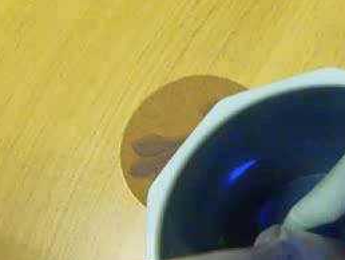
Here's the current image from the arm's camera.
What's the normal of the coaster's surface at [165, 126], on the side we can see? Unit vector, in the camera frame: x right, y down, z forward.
(-0.33, -0.33, -0.88)
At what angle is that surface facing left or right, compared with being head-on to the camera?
Left by 21°.
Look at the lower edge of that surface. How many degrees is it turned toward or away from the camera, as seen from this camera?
Toward by 21°.
